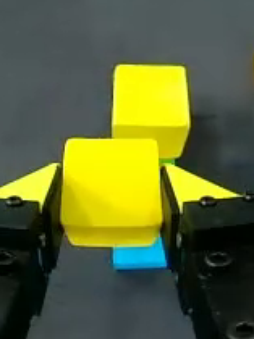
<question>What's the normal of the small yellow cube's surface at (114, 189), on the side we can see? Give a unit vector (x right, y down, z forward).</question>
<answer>x=0.03, y=-0.41, z=-0.91</answer>
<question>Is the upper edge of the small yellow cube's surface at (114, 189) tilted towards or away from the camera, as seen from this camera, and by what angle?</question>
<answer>21 degrees away.</answer>
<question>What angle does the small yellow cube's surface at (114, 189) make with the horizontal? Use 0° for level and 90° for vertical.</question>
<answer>1 degree.</answer>
